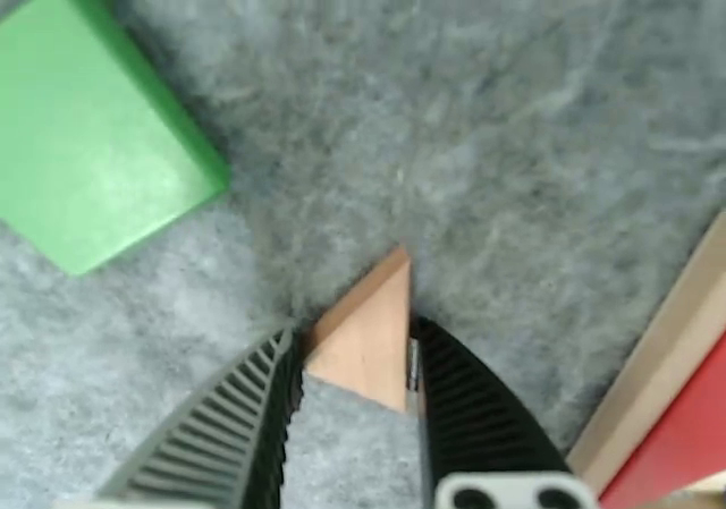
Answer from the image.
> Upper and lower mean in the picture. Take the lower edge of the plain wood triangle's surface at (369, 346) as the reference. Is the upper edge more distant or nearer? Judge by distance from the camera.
nearer
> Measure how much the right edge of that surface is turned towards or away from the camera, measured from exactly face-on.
2° towards the camera
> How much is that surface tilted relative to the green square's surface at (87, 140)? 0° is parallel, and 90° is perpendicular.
5°
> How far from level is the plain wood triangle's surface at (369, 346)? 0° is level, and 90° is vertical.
5°
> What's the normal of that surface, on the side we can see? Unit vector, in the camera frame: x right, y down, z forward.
(-0.04, 0.56, -0.83)
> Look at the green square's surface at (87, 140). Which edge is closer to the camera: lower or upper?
the upper edge
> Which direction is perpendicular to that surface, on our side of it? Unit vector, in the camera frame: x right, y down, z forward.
(0.06, 0.56, -0.83)
